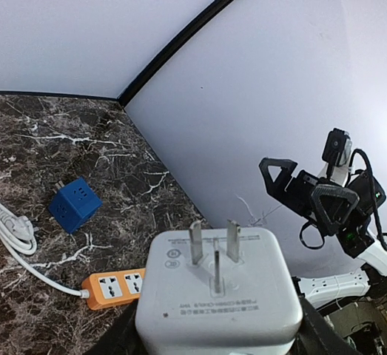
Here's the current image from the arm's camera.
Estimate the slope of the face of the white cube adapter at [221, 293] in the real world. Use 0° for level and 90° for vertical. 47 degrees
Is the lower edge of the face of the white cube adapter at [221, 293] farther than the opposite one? No
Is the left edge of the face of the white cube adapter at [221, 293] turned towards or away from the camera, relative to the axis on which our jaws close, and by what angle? 1 degree towards
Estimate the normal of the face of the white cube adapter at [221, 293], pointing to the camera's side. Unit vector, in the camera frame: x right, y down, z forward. (-0.04, -0.87, -0.48)
